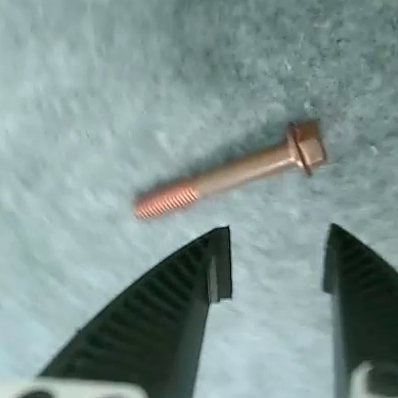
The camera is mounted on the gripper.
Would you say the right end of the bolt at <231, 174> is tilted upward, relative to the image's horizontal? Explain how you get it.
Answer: Ends: right <325, 138>; left <133, 211>
Result: yep
